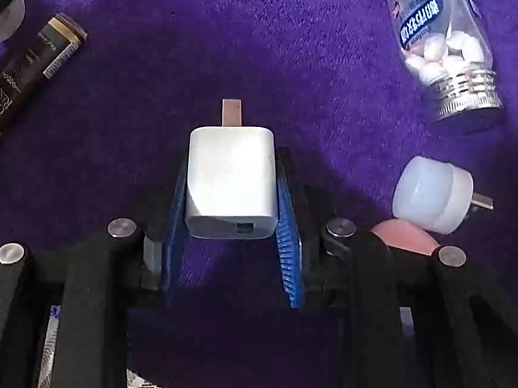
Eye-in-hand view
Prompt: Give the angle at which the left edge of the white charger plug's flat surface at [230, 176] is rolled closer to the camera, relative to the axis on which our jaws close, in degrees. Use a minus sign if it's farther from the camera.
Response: -6

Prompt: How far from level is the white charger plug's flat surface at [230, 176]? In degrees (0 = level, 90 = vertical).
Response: 6°

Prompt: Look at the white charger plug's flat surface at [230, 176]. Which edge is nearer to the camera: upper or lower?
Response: lower

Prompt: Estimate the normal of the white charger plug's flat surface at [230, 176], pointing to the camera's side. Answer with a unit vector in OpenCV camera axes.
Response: (-0.04, -0.28, -0.96)

